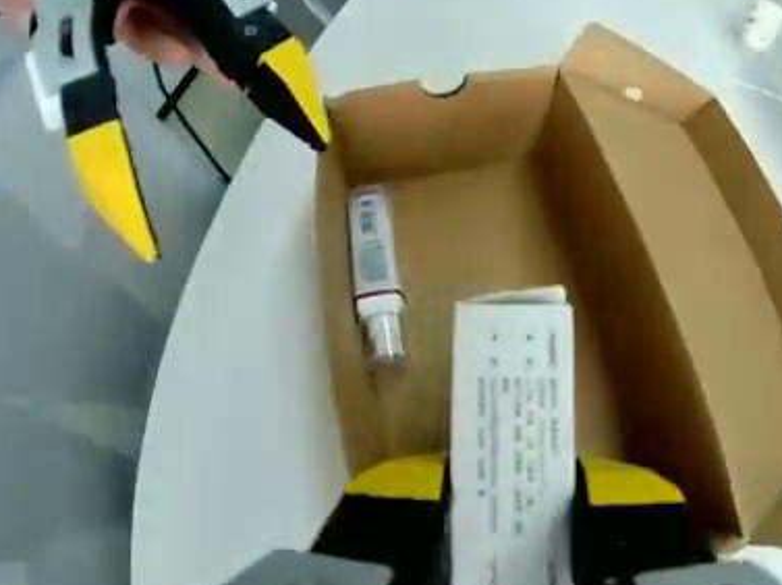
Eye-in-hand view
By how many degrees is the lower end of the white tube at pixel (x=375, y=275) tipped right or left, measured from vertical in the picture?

right by 6°

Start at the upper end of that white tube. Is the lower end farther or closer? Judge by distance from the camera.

closer

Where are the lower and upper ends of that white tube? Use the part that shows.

(x=386, y=364) and (x=368, y=186)

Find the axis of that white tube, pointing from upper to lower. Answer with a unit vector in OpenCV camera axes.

(0.11, 0.93, -0.34)

